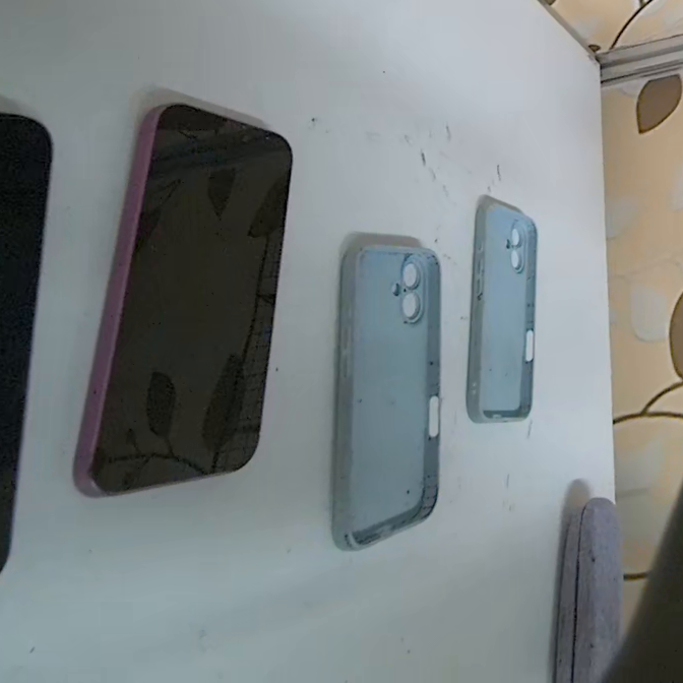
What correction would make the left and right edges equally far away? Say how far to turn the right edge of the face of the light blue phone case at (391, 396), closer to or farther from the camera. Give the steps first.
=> Normal (right, down, forward): x=0.76, y=-0.08, z=-0.65
Result: turn it closer to the camera by 53°
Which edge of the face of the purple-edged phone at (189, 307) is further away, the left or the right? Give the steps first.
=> Normal (right, down, forward): x=0.75, y=-0.06, z=-0.66
Result: the right edge
